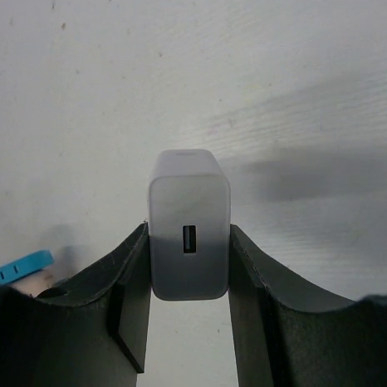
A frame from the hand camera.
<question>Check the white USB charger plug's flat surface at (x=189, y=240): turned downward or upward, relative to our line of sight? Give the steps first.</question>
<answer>Normal (right, down, forward): x=0.04, y=0.22, z=-0.97
Result: downward</answer>
